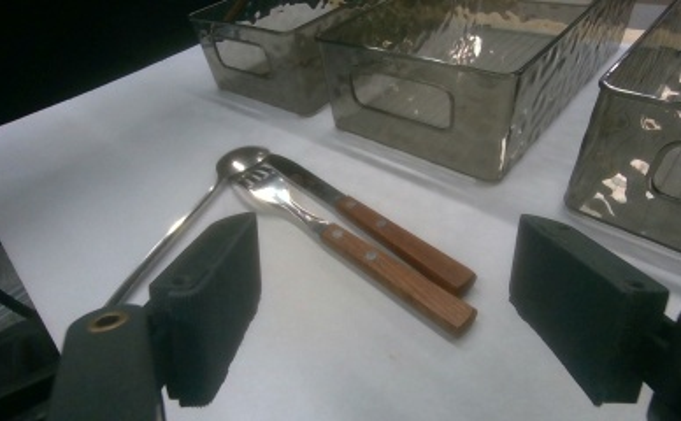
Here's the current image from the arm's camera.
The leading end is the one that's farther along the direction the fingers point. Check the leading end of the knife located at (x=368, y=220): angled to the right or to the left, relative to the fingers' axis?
left
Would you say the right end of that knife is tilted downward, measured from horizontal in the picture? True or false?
true
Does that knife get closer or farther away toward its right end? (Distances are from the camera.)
closer
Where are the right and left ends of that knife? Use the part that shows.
(x=470, y=287) and (x=269, y=155)
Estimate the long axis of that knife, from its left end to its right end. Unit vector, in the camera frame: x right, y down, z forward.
x=0.62, y=0.42, z=-0.66
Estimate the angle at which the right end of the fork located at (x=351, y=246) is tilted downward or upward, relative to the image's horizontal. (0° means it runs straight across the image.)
34 degrees down
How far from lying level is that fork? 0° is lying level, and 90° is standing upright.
2 degrees
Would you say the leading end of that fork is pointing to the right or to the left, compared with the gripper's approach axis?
left
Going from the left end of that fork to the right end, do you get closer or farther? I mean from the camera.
closer
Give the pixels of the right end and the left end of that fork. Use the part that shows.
(x=469, y=326) and (x=237, y=168)
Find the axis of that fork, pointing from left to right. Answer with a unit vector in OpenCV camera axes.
x=0.66, y=0.40, z=-0.63
